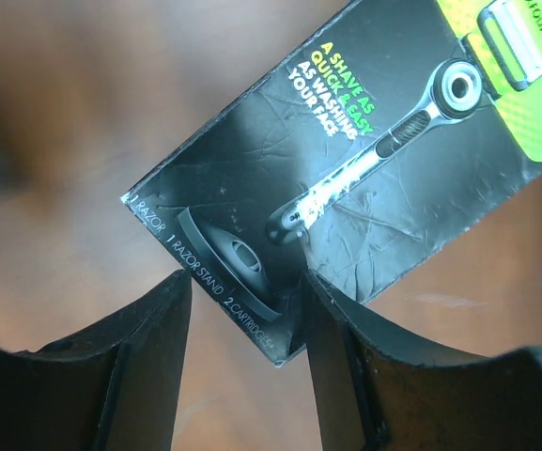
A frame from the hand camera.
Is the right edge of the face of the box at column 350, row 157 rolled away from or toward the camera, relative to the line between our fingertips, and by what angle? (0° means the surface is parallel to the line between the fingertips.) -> 4° away
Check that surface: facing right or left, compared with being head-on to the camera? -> Right
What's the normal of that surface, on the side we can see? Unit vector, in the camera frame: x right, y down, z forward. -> [0.13, 0.23, -0.96]
